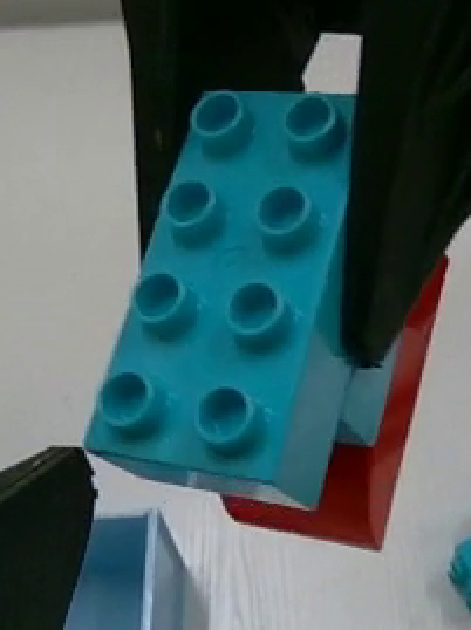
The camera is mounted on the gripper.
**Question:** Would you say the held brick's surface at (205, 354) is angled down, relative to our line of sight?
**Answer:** no

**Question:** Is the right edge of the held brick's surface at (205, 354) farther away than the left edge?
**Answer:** no

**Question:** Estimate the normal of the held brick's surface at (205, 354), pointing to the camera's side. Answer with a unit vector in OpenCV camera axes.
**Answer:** (-0.37, -0.40, -0.84)

